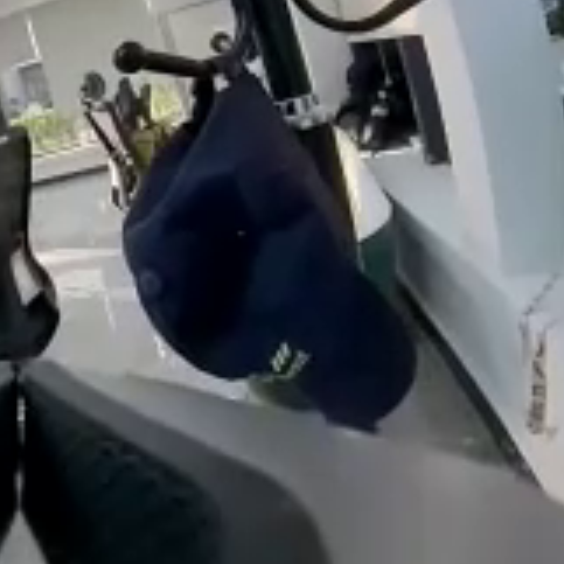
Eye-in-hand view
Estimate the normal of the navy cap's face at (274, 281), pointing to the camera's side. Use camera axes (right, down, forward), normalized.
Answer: x=0.20, y=0.41, z=-0.89
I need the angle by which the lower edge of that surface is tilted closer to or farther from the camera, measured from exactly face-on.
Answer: 25° farther
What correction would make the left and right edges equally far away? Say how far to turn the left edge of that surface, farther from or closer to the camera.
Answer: turn it 12° farther from the camera
